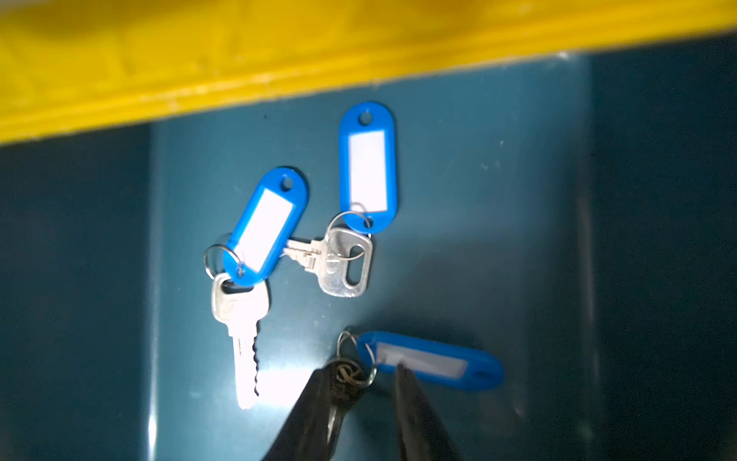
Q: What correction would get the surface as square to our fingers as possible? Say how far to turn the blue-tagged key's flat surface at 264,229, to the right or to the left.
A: turn it 6 degrees to the right
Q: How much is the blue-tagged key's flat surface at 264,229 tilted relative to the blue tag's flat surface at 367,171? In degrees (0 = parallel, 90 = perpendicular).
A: 4 degrees
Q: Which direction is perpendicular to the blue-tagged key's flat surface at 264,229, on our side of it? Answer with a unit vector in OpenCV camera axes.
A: x=-0.06, y=-0.04, z=-1.00
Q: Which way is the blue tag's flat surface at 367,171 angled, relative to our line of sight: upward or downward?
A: upward
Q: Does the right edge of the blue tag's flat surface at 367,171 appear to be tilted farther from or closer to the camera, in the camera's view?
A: closer to the camera
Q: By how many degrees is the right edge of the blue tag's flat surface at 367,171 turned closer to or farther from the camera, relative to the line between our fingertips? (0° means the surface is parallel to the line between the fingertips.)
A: 9 degrees closer to the camera
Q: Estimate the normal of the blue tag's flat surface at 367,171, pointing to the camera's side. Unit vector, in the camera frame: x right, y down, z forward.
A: x=-0.13, y=-0.08, z=-0.99
